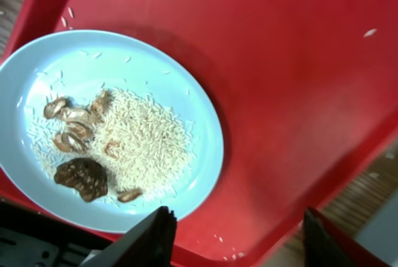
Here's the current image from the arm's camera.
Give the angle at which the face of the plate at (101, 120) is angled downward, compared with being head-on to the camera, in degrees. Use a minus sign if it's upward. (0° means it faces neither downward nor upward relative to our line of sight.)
20
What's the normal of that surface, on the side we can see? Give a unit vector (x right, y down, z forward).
(-0.06, 0.36, -0.93)
